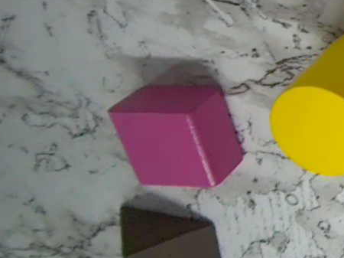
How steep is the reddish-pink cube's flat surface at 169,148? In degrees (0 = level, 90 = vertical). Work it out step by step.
Normal (right, down, forward): [-0.61, 0.55, -0.58]
Up: [-0.61, 0.55, -0.57]
Result: 0°
